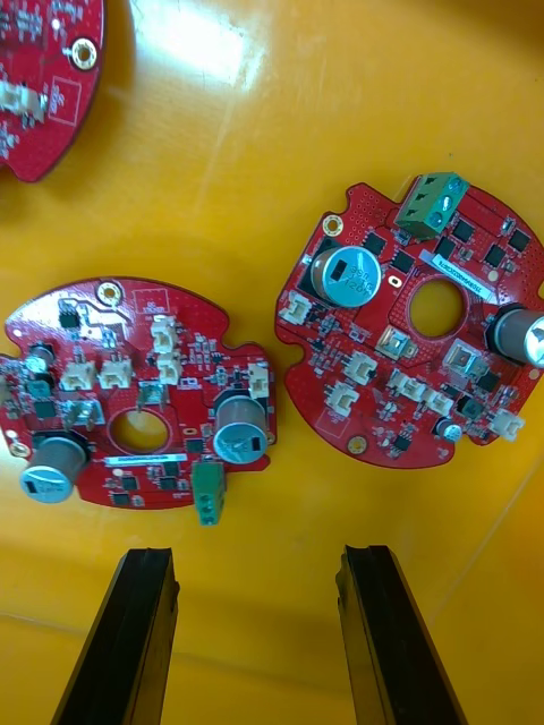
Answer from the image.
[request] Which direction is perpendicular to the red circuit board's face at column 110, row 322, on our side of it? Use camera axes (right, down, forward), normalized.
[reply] x=0.06, y=0.52, z=-0.85
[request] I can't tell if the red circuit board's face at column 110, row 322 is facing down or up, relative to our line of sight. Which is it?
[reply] down
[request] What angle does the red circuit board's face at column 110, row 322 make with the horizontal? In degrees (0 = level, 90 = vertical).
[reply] 10 degrees
